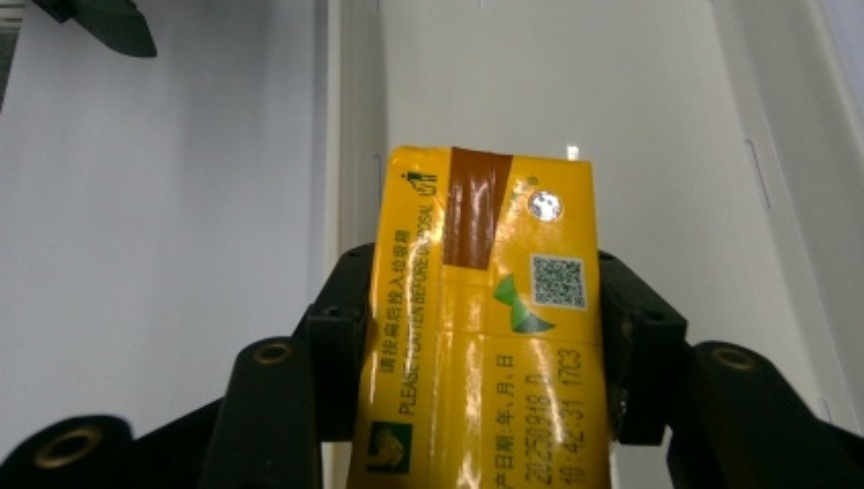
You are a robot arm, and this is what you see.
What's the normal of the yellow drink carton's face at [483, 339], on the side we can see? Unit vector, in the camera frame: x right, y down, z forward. x=0.02, y=-0.33, z=-0.94
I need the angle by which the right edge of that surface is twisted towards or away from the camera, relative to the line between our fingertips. 0°
